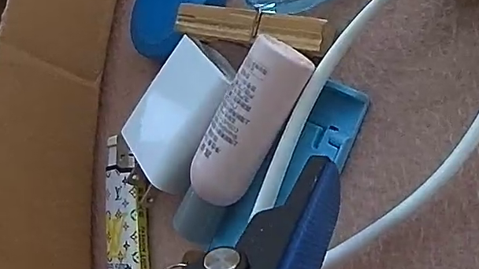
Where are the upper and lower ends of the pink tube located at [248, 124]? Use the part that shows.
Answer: [290, 45] and [208, 204]
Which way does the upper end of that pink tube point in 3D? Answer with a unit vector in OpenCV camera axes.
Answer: [0.45, -0.84, -0.31]
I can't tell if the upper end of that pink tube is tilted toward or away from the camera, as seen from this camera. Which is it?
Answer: Toward
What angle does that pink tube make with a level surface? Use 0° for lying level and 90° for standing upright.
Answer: 7 degrees
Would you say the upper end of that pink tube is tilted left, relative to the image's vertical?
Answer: Nope
